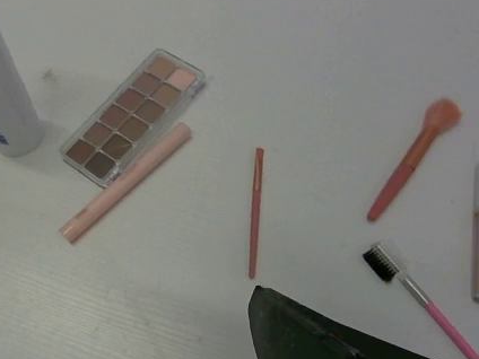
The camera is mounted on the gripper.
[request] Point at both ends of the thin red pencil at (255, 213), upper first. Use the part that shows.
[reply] (259, 148) and (251, 278)
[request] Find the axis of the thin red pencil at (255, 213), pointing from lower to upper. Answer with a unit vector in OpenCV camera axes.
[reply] [0.05, -0.88, 0.47]
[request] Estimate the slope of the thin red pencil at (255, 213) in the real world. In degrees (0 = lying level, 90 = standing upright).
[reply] 1 degree.
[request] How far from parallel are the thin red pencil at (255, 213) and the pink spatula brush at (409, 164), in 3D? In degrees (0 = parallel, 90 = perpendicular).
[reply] 30 degrees.
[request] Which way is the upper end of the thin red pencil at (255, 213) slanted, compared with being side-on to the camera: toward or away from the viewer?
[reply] Away from the viewer.
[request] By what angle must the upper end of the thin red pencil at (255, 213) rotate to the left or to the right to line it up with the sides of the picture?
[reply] Turn it to the left by 3 degrees.
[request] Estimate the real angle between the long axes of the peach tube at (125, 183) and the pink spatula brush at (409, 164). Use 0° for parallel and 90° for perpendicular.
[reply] 7 degrees.
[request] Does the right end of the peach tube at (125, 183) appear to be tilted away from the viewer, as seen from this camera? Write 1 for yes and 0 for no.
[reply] 1
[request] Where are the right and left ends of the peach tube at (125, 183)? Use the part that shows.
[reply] (188, 127) and (64, 238)
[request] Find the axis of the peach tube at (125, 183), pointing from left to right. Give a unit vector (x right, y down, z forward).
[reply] [0.64, -0.63, 0.44]
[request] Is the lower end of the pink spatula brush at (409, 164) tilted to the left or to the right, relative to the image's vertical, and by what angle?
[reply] To the left by 35 degrees.
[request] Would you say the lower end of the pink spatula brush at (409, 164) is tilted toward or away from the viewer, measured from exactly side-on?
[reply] Toward the viewer.
